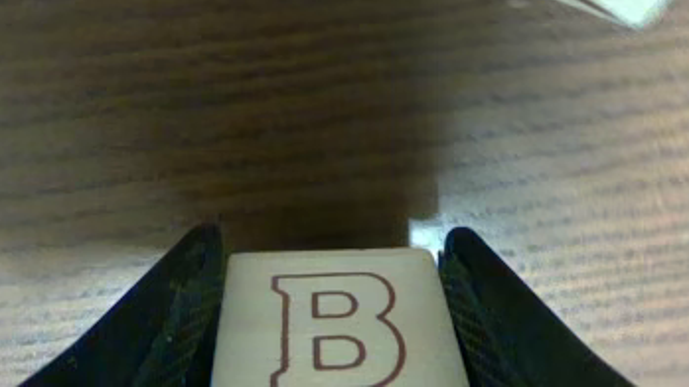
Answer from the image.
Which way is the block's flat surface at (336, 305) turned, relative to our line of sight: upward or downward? Up
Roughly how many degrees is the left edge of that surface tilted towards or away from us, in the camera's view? Towards by 1°
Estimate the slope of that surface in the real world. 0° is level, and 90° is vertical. 81°
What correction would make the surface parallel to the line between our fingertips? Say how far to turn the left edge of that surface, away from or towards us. 0°
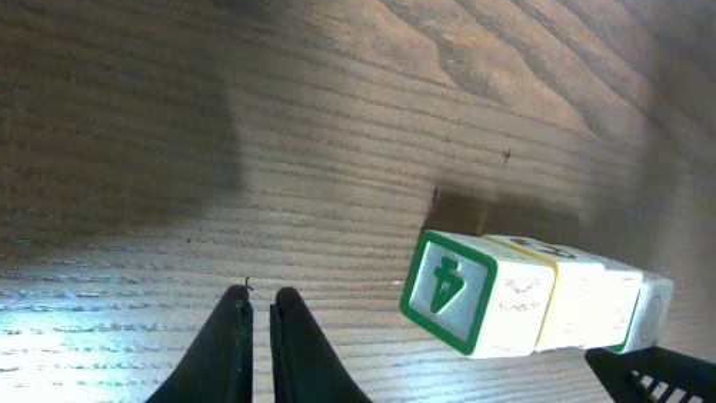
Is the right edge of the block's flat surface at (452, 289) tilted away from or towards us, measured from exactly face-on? Towards
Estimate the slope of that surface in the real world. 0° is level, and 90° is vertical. 89°
